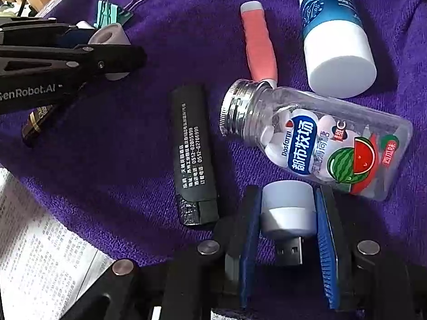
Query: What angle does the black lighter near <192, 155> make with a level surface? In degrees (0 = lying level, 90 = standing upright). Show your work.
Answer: Ends: upper <189, 85>; lower <200, 226>
Axis, lower to upper (right, down, forward): [-0.10, -0.90, 0.42]
Up: [-0.27, -0.38, -0.89]
Result: 0 degrees
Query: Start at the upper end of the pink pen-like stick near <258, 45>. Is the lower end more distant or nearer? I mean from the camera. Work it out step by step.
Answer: Ends: lower <266, 88>; upper <249, 1>
Axis, upper to lower (right, down, forward): [0.08, 0.91, -0.42]
Result: nearer
